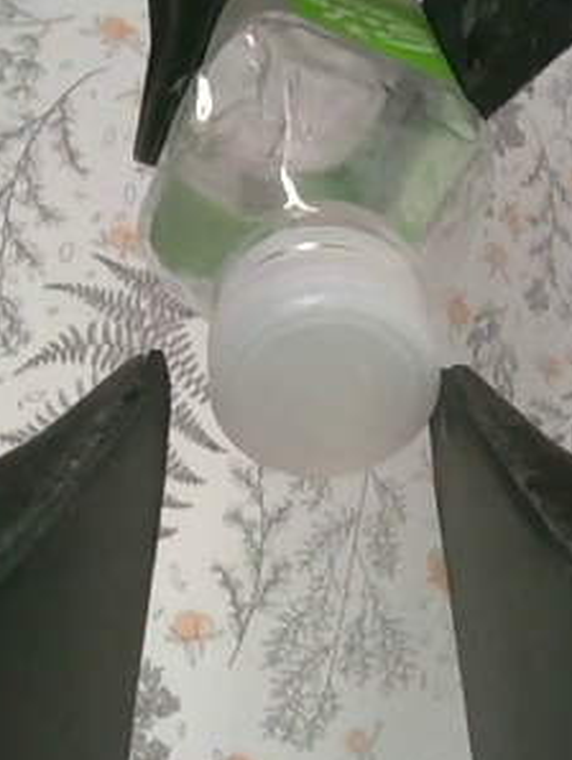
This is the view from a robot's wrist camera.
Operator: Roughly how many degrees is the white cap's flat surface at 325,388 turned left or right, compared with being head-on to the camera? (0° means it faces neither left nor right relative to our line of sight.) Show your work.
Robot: Normal (right, down, forward): x=0.07, y=0.56, z=-0.83
Result: 8° right
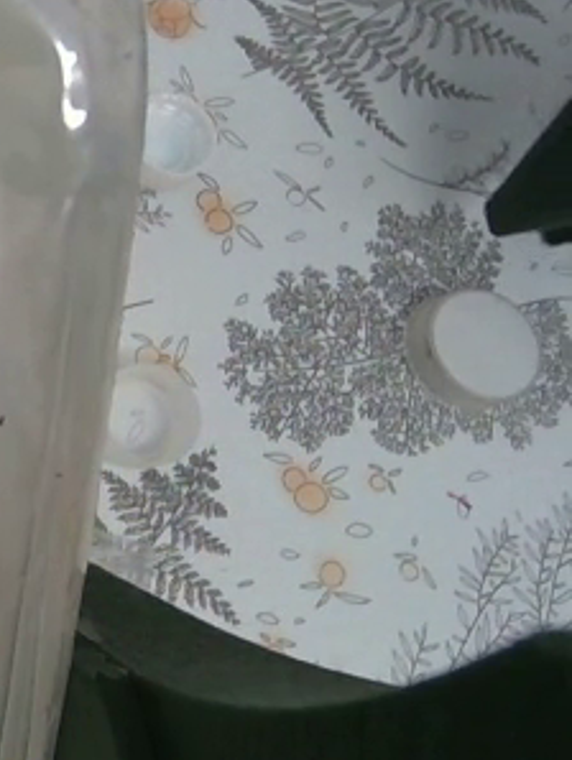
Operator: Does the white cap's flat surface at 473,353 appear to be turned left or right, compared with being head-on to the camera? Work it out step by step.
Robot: Normal (right, down, forward): x=0.53, y=-0.25, z=-0.81
Result: Right
